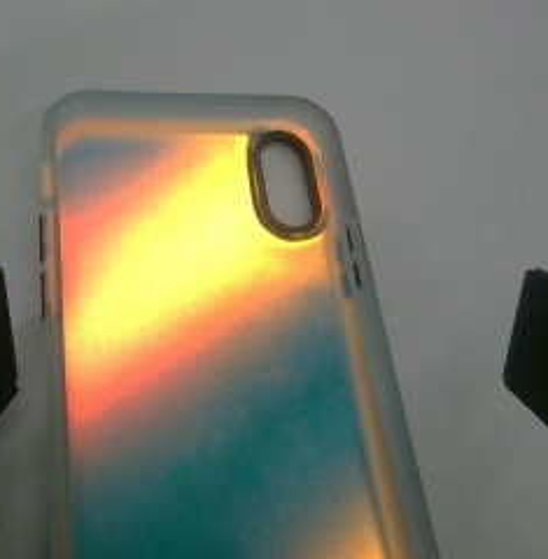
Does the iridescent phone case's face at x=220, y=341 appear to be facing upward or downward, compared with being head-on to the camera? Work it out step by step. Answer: Normal (right, down, forward): [0.33, -0.35, -0.88]
Result: upward
